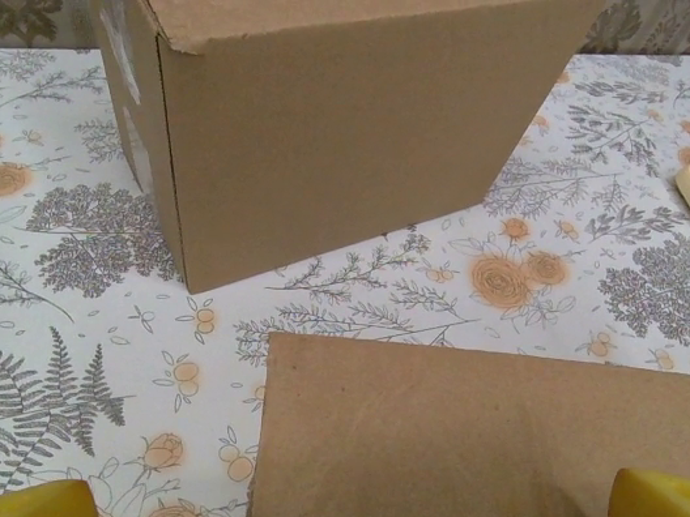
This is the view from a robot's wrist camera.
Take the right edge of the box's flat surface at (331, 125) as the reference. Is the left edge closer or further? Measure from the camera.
closer
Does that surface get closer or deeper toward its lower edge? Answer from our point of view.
deeper
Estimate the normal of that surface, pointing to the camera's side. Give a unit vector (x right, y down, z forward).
(0.46, 0.78, -0.43)
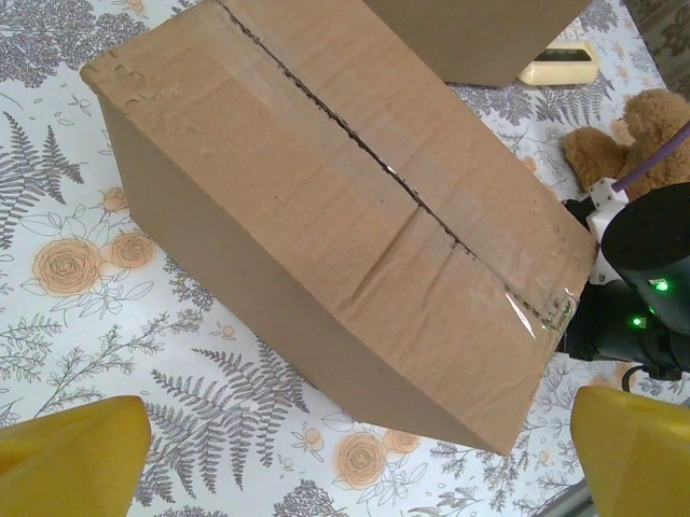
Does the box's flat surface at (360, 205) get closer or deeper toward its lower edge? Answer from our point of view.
closer
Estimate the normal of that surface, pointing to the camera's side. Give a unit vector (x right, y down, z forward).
(0.35, -0.26, -0.90)
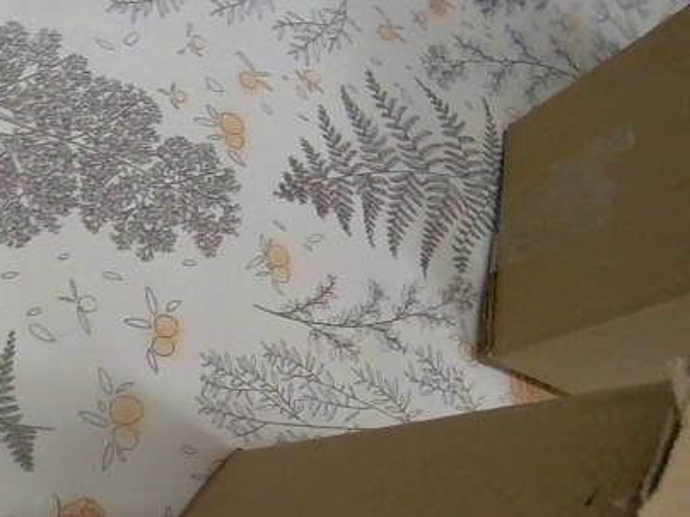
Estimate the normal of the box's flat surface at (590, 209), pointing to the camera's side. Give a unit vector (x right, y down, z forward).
(-0.81, -0.38, -0.46)
